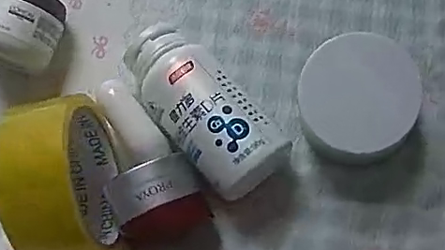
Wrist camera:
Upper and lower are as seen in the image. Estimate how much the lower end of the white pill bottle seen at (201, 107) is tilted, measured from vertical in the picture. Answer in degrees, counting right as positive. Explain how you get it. Ends: lower (262, 183); upper (140, 31)
Result: 39
